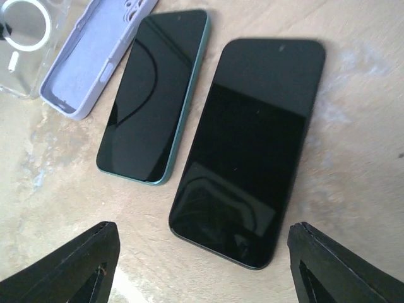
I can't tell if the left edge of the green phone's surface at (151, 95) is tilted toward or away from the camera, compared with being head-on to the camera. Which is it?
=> away
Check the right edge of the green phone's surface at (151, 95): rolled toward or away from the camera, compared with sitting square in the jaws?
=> toward
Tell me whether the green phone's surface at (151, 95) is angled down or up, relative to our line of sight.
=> up
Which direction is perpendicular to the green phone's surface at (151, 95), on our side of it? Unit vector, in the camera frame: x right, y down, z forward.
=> (-0.39, -0.24, -0.89)
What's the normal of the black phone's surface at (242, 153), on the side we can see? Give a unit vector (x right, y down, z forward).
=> (-0.37, -0.23, -0.90)
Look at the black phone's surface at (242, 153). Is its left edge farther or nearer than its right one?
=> farther
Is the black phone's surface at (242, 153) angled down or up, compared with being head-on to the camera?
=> up
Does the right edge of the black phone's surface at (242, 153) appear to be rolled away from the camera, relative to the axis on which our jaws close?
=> no
